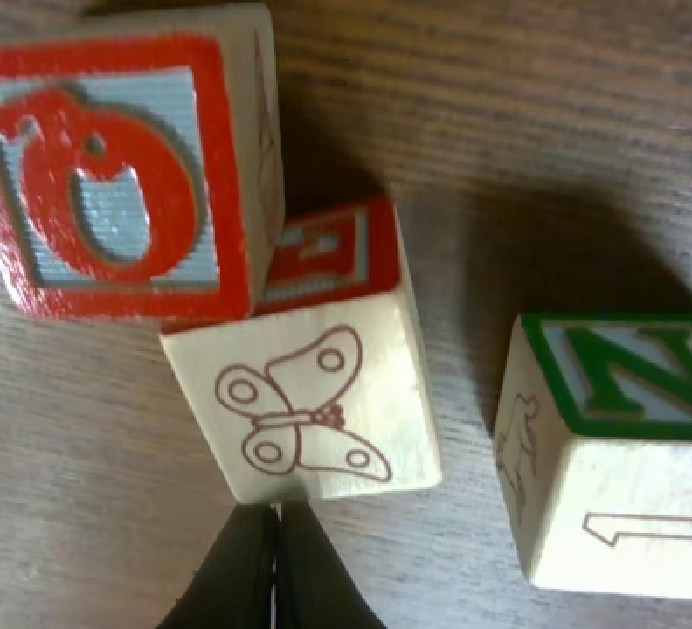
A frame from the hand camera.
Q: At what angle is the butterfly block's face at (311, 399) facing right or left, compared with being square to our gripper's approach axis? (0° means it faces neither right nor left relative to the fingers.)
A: Left by 7 degrees.
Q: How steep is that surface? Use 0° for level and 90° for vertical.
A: 2 degrees.
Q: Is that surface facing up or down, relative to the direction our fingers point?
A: Down.
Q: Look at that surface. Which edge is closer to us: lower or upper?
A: The upper edge.
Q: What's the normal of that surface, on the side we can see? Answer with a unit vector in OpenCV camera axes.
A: [-0.01, 0.55, -0.83]
